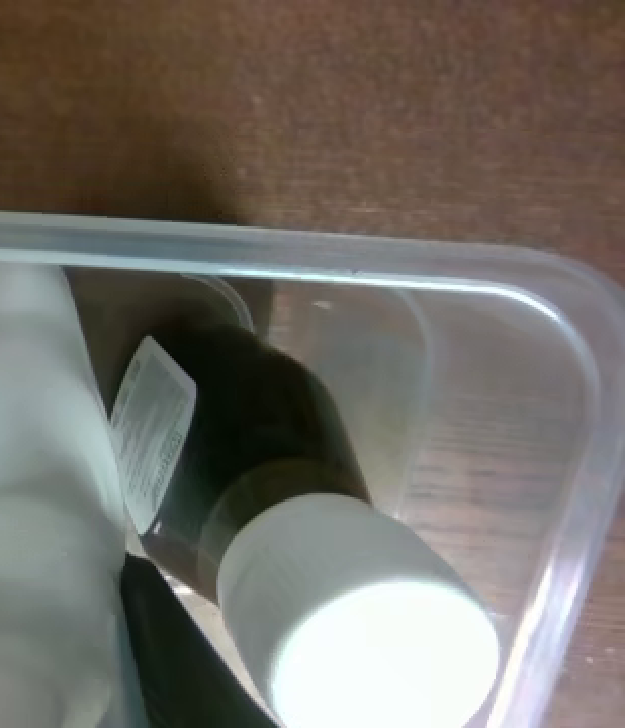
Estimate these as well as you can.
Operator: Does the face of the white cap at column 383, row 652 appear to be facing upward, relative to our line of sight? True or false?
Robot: false
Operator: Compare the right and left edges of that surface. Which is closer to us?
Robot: left
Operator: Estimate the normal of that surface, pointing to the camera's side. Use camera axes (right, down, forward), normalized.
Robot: [0.38, 0.28, -0.88]
